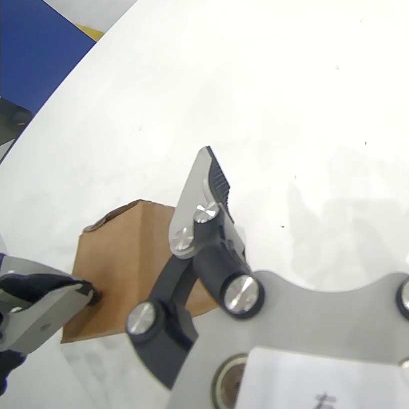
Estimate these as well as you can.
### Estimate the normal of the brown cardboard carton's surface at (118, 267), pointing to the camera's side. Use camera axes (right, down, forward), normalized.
(-0.72, -0.28, -0.63)

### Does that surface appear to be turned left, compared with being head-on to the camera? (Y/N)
Y

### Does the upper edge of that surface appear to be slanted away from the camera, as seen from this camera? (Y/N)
Y

